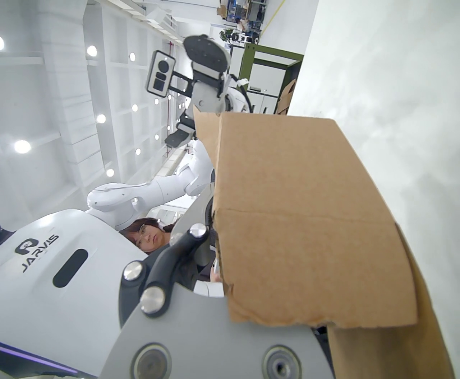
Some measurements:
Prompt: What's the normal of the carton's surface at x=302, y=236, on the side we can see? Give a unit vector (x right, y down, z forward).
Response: [0.07, -0.54, -0.84]

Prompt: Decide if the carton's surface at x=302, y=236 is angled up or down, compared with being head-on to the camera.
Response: up

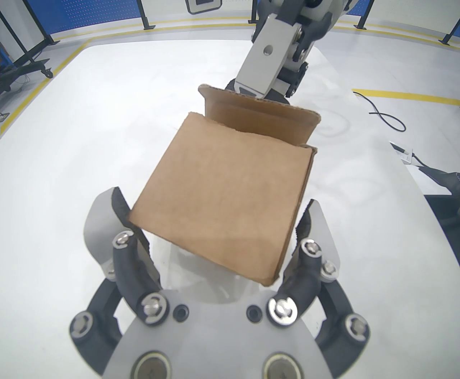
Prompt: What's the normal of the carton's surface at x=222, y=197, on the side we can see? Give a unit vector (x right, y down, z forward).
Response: [0.06, -0.48, -0.87]

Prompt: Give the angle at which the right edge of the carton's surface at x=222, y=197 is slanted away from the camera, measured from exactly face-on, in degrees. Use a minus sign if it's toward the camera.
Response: 2

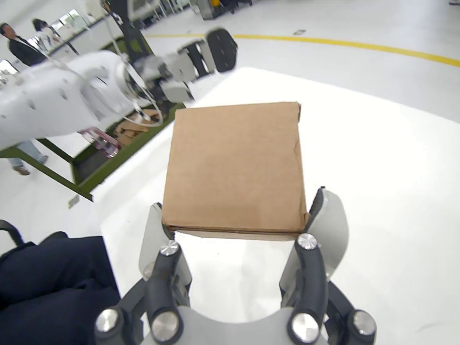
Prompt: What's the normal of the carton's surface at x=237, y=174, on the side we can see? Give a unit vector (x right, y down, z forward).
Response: [-0.19, -0.40, -0.90]

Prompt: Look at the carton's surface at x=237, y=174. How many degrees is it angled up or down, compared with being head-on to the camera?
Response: 24 degrees up

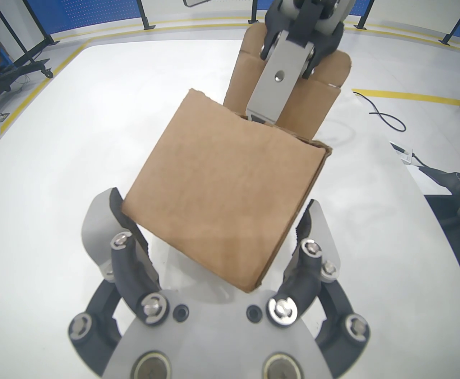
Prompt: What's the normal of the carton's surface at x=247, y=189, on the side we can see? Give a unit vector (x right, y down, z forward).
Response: [0.00, -0.09, -1.00]

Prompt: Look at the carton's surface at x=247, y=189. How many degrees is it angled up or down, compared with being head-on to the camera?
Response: 5 degrees up

